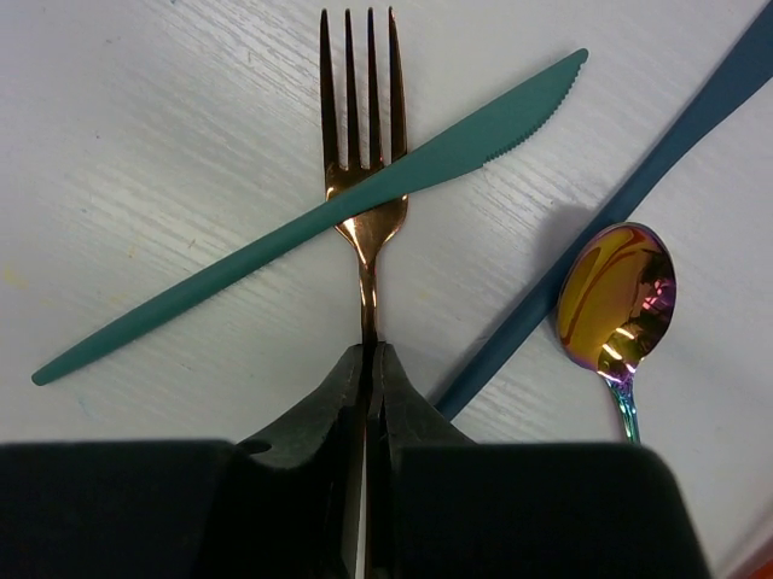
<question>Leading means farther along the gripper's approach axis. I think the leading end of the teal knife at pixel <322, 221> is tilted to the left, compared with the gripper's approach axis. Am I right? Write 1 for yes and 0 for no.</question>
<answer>0</answer>
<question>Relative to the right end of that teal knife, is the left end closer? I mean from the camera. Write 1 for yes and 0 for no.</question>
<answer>0</answer>
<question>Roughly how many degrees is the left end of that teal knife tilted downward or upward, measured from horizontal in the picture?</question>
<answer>down by 28°</answer>
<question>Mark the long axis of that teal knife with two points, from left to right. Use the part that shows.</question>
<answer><31, 378> and <597, 75></answer>
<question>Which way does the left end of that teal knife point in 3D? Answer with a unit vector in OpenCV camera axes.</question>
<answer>(-0.89, 0.45, 0.13)</answer>
